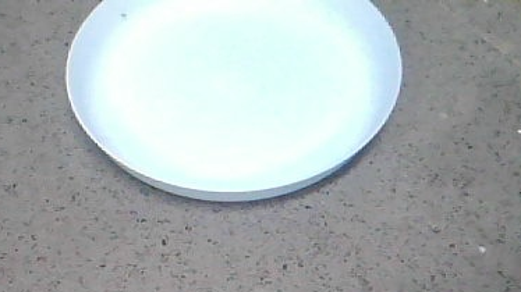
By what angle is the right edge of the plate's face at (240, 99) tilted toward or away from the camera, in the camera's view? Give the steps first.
Normal (right, down, forward): (0.05, -0.68, -0.73)
Result: 2 degrees away.

